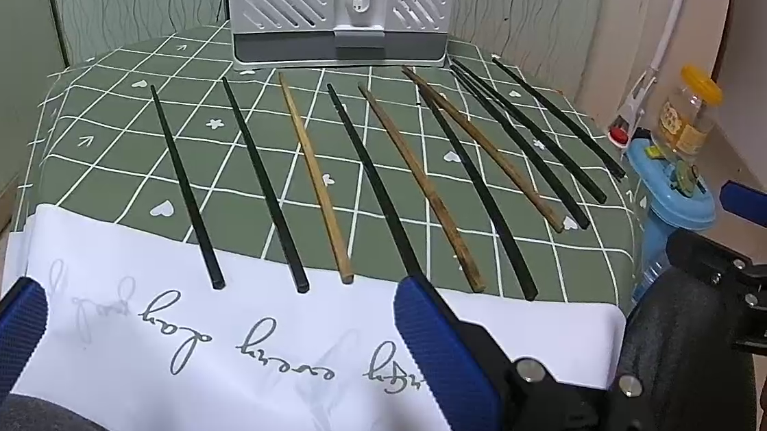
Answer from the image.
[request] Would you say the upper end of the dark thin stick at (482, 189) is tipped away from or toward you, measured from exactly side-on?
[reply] away from me
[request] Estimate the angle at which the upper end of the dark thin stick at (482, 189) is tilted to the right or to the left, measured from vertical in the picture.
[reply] to the left by 28°
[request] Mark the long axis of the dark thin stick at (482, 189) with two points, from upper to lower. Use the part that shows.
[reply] (419, 85) and (533, 299)
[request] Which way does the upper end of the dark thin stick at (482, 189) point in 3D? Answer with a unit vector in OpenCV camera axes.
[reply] x=-0.23, y=-0.72, z=0.65
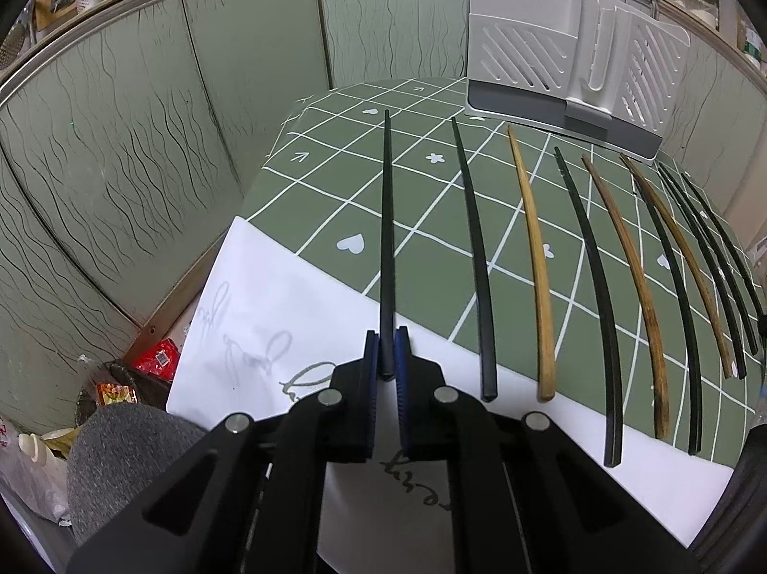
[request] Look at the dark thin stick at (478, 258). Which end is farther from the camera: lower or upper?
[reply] the upper end
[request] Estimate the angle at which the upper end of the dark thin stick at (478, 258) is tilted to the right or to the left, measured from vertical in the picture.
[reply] to the left by 7°
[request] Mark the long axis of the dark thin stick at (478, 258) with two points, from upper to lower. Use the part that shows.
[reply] (453, 117) and (489, 401)
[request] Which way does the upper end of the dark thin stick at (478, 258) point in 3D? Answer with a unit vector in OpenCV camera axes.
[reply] x=0.10, y=-0.83, z=0.54
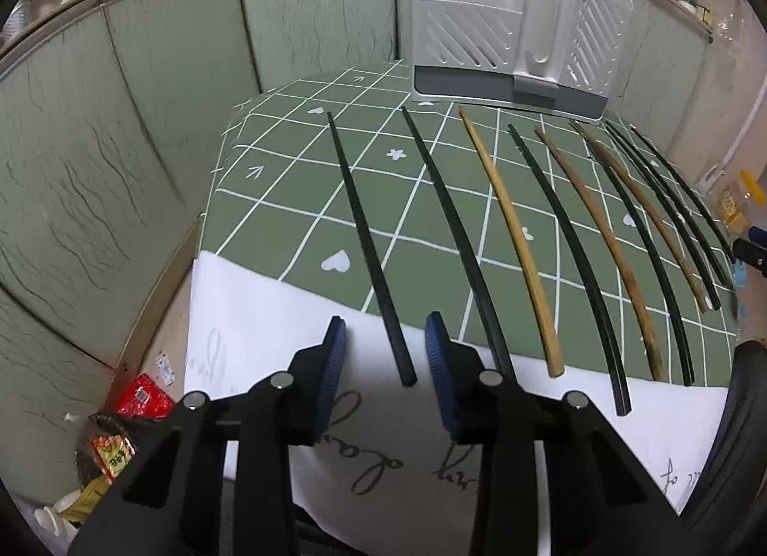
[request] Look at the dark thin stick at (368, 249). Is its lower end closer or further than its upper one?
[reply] closer
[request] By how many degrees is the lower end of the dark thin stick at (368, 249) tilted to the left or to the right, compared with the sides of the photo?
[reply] to the right by 17°
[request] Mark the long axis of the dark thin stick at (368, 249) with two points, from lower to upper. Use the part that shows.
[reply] (411, 386) and (328, 111)
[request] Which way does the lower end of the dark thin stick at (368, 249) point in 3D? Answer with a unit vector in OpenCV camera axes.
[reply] x=0.26, y=0.82, z=-0.50
